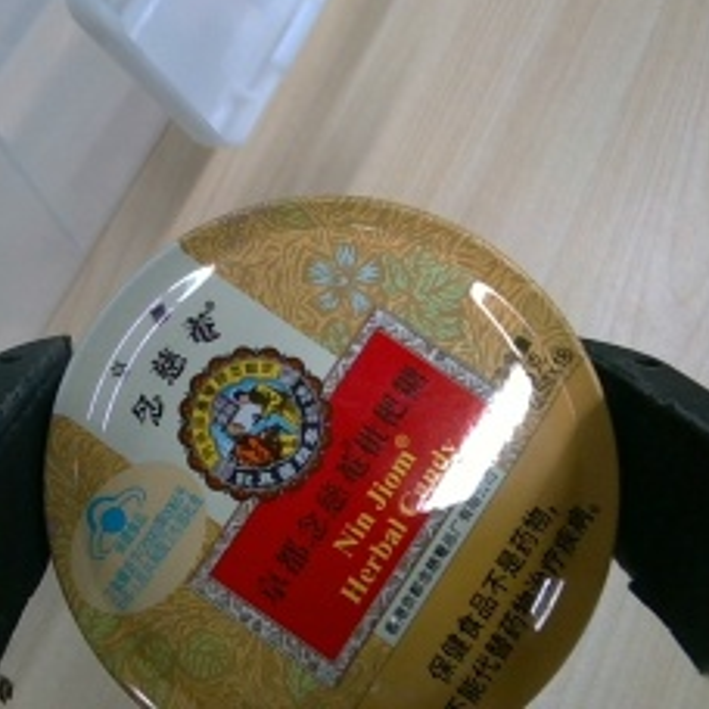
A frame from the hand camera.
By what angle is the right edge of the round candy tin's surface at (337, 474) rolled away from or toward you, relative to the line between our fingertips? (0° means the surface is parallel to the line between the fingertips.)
Toward by 2°
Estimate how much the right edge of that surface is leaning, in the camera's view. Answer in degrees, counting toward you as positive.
-5
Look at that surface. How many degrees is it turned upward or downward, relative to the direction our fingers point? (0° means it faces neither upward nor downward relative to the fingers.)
Up by 22°
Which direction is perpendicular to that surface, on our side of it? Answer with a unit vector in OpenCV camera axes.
[0.11, -0.05, -0.99]
